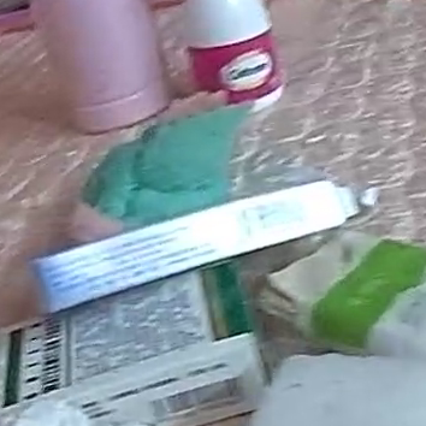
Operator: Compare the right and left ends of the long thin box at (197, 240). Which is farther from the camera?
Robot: right
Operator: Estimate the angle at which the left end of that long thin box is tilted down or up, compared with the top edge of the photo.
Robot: 17° down
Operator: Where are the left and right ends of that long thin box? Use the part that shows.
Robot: (36, 294) and (361, 194)
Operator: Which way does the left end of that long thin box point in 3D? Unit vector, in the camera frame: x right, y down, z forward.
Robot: [-0.90, 0.26, -0.35]
